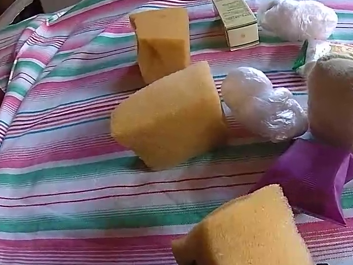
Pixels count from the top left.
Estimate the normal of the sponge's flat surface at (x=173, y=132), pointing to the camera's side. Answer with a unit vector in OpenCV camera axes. x=0.29, y=0.73, z=-0.62
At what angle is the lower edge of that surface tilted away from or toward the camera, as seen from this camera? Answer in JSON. {"direction": "away", "degrees": 49}
